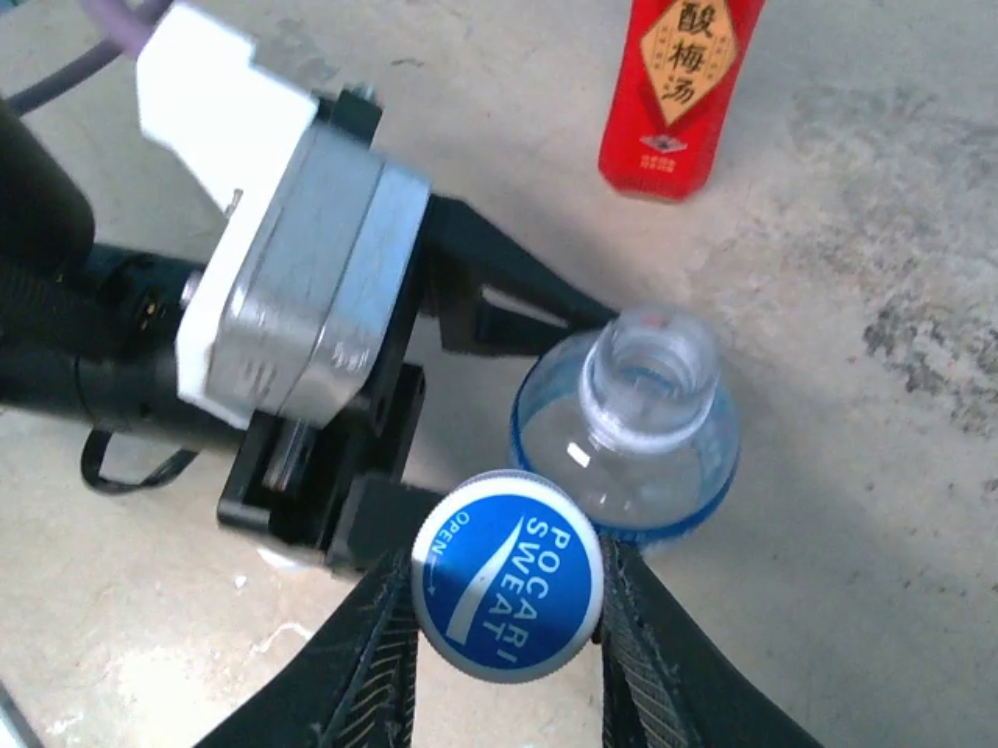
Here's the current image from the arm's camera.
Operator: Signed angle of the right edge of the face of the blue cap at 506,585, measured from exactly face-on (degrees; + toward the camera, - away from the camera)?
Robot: 0
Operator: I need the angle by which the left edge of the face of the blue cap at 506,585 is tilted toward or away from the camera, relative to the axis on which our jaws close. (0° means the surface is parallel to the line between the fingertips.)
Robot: 0 deg
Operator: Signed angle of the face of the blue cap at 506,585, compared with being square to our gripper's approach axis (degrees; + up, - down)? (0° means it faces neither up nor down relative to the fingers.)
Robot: 37
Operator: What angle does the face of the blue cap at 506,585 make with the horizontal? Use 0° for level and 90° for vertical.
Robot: 16 deg
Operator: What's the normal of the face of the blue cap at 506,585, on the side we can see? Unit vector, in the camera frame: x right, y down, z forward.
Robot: (-0.02, -0.15, -0.99)
